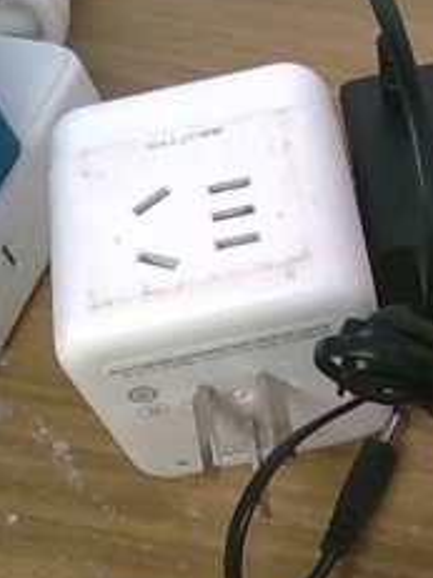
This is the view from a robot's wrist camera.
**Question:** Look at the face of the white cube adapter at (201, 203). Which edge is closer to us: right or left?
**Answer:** right

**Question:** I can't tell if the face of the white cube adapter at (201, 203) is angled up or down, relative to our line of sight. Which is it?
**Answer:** up

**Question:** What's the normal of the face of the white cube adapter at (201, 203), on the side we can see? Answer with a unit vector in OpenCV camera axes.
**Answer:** (-0.23, -0.57, -0.79)

